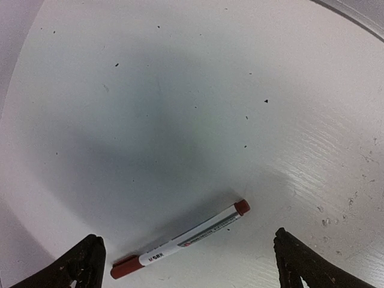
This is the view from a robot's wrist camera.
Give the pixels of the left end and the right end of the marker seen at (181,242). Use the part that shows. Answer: (110,273) and (248,204)
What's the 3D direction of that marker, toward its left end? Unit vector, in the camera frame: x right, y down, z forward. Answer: x=-0.80, y=0.57, z=0.19
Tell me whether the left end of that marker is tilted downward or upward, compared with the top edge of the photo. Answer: down
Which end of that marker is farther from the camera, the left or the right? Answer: left
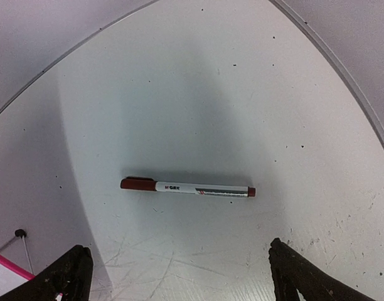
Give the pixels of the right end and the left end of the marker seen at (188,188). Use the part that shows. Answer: (255,192) and (120,181)
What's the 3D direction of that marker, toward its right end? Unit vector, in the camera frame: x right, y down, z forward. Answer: x=0.98, y=0.04, z=-0.18
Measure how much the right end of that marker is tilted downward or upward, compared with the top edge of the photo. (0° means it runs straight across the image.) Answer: down by 5 deg
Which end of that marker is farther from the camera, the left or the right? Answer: left
